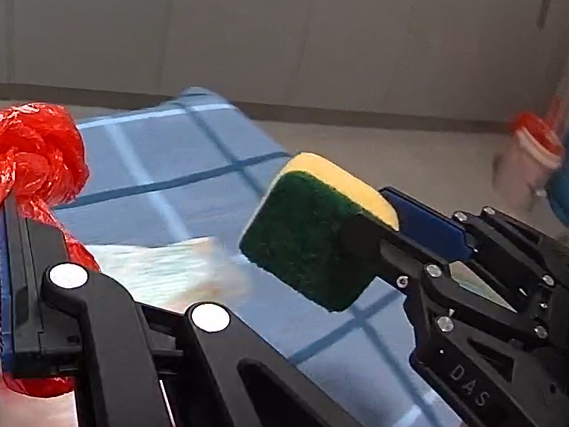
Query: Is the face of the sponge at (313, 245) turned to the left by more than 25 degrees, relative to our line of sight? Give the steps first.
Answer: Normal (right, down, forward): (-0.29, 0.16, -0.94)
Result: No.
